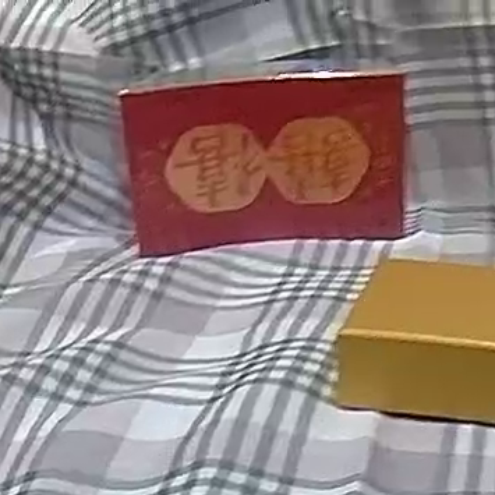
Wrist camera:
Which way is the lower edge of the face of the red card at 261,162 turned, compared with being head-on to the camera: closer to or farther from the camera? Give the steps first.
Normal (right, down, forward): [0.03, 0.30, -0.95]
Result: farther
